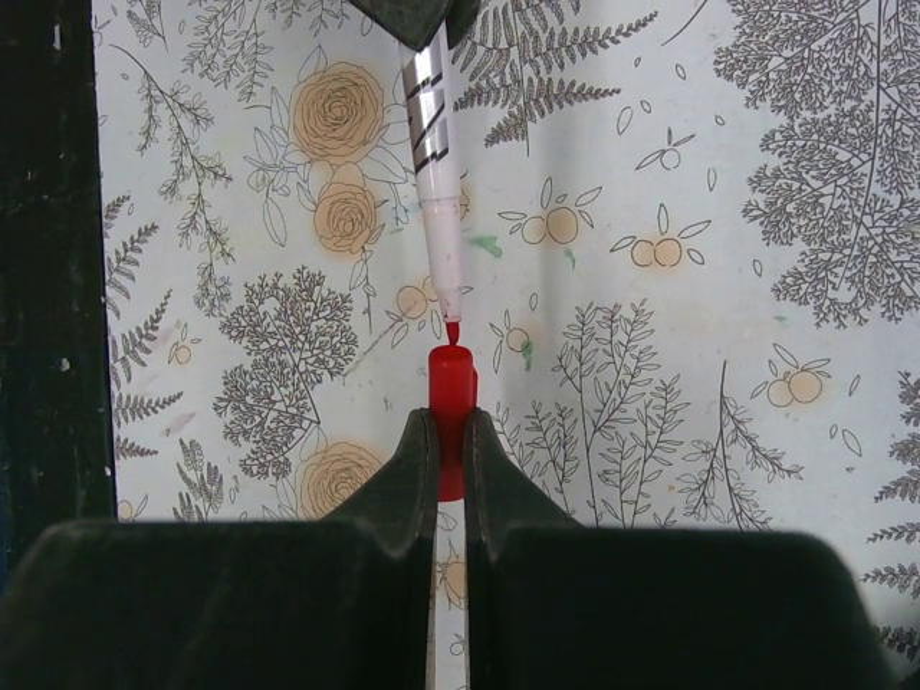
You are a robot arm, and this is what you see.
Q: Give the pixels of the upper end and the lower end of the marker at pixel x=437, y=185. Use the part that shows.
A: x=418, y=29 and x=454, y=323
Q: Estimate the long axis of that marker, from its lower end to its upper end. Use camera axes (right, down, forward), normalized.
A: (-0.11, -0.92, -0.38)
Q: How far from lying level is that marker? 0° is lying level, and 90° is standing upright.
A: 24°.
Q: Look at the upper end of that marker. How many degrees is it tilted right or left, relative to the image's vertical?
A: 7° left.
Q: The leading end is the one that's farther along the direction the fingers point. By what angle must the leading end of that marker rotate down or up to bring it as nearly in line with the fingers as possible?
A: Turn it 63° down.
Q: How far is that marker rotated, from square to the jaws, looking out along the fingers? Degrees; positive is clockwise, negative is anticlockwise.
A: -7
